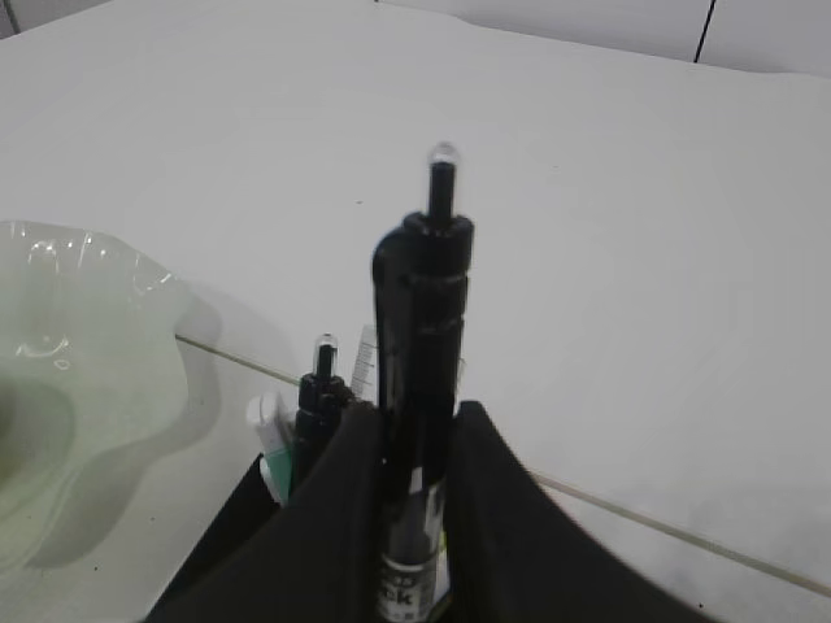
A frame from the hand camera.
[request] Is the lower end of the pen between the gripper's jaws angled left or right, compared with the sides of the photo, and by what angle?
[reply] 4° left
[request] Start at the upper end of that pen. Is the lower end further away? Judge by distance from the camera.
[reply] yes
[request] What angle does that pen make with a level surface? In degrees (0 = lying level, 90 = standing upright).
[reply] 71°
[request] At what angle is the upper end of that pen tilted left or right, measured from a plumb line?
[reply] 2° right
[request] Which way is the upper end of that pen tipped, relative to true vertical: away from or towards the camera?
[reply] away
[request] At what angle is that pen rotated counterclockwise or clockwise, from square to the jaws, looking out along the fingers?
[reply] 3° clockwise
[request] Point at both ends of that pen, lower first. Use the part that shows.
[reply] 405,622 and 436,143
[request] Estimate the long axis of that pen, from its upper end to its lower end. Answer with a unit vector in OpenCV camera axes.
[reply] x=-0.05, y=0.92, z=0.39
